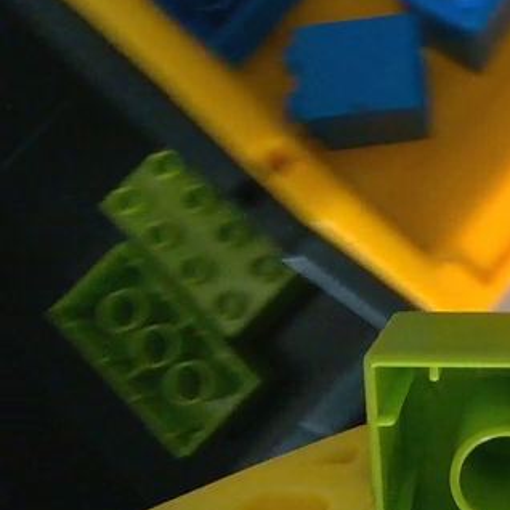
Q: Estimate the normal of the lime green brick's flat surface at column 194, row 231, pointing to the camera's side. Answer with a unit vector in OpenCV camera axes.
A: [-0.39, -0.06, -0.92]
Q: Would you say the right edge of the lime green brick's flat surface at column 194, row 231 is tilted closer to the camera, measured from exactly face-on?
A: Yes.
